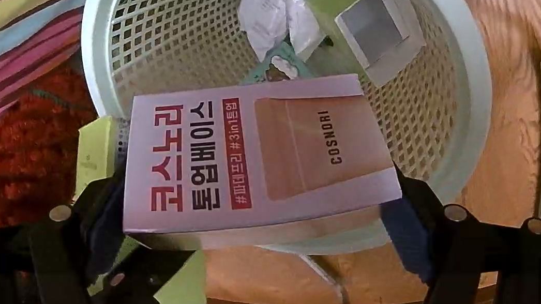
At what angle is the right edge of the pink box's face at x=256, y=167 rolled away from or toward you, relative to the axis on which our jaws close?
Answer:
0°
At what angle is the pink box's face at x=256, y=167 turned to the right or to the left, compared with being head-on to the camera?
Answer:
0°
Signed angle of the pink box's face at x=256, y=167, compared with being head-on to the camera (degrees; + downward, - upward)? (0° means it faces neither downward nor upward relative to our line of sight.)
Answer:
-20
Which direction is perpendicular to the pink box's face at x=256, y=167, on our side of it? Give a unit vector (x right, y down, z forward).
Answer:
x=0.04, y=-0.39, z=-0.92
